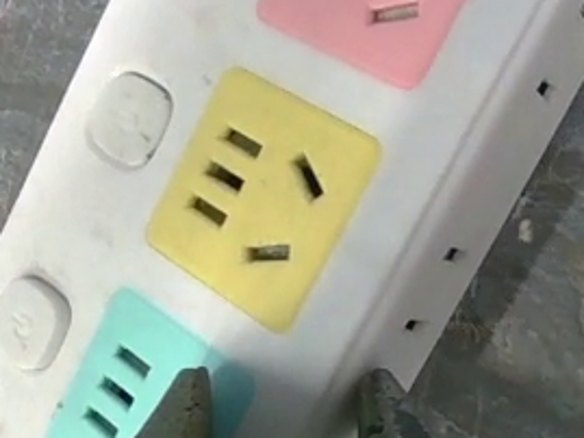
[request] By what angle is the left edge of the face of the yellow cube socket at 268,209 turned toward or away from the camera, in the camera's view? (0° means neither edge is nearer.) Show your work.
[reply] Normal (right, down, forward): [-0.49, -0.11, -0.86]
Result: away by 31 degrees
